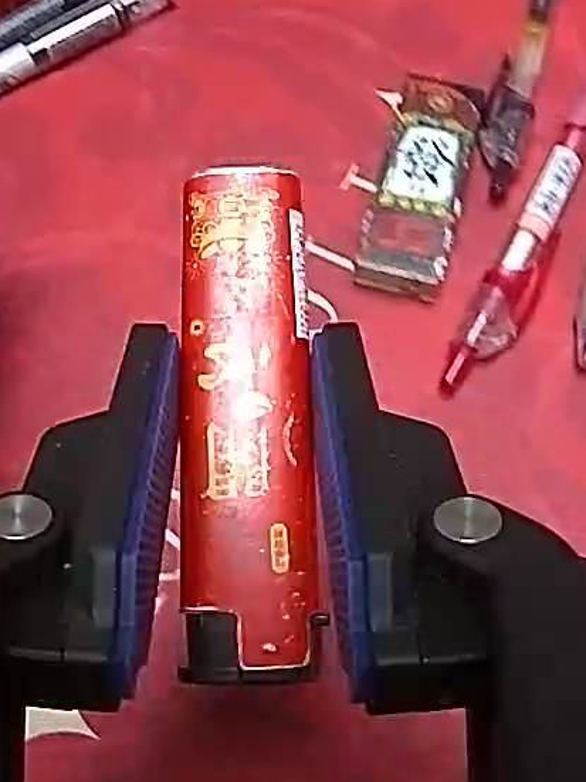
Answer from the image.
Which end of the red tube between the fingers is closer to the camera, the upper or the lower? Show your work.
Ends: upper 243,163; lower 249,684
Axis, lower to upper (right, down, forward): [-0.03, -0.95, 0.30]
Result: the lower end
